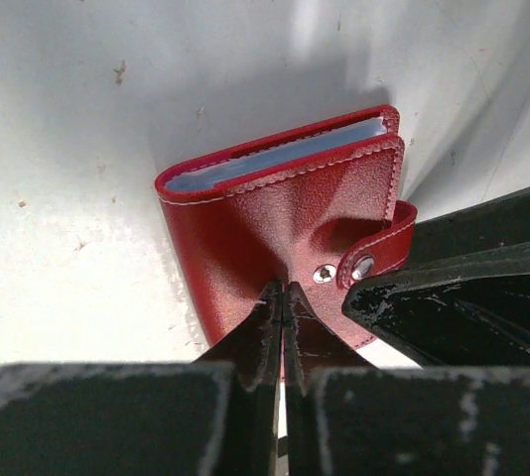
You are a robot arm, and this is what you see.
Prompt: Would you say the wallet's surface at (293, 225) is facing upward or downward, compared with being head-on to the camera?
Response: Downward.

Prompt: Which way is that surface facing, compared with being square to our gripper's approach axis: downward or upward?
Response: Upward.

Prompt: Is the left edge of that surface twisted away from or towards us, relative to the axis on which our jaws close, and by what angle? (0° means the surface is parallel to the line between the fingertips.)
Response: 25° towards us.

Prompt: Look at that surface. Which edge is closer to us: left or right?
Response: The left edge.

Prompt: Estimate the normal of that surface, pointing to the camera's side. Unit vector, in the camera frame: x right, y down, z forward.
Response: x=0.38, y=0.56, z=-0.73

